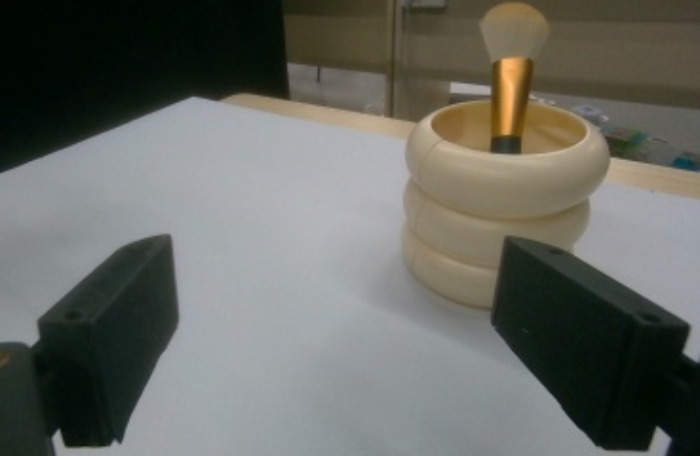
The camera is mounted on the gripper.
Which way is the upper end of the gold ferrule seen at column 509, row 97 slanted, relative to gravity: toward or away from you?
away from me
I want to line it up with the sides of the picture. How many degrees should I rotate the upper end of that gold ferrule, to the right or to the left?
turn it to the left by 6 deg
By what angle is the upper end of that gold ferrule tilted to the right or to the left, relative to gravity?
to the left by 6 deg
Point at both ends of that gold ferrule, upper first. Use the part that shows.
column 514, row 57 and column 505, row 135
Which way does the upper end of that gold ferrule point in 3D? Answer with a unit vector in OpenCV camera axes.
(0.10, -0.99, -0.02)
